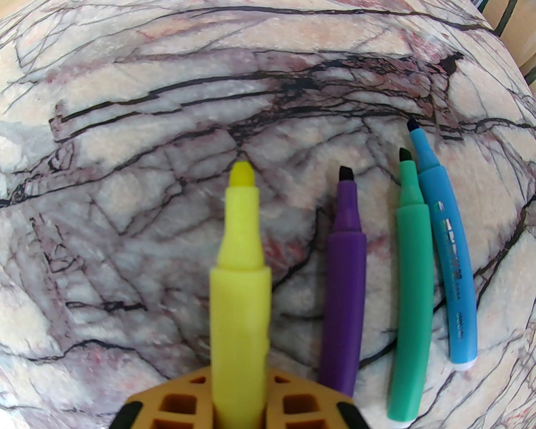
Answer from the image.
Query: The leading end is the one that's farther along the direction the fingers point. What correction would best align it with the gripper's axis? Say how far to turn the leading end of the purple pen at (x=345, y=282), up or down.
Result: turn it 50° down
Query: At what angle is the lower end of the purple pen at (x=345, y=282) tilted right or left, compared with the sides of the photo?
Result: 2° left
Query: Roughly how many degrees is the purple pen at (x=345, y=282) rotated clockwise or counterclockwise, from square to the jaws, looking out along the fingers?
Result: 5° clockwise
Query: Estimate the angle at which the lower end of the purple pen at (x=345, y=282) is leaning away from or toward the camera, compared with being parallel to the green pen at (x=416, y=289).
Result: 2° toward
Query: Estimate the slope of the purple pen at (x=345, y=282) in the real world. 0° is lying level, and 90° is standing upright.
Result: 2°
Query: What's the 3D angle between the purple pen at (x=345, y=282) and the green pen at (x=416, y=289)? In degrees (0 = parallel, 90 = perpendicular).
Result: 3°
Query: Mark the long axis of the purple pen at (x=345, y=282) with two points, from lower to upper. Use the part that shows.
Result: (x=334, y=396) and (x=343, y=166)
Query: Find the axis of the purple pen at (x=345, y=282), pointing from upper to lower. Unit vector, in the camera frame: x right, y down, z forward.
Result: x=-0.04, y=0.97, z=-0.23
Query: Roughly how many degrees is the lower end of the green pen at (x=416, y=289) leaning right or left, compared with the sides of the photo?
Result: 1° left
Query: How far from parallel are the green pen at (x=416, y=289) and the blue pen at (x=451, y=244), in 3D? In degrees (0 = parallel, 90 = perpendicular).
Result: 13°
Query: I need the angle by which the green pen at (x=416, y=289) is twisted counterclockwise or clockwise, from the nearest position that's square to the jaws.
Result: 1° clockwise
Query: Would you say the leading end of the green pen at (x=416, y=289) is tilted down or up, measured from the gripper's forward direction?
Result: up
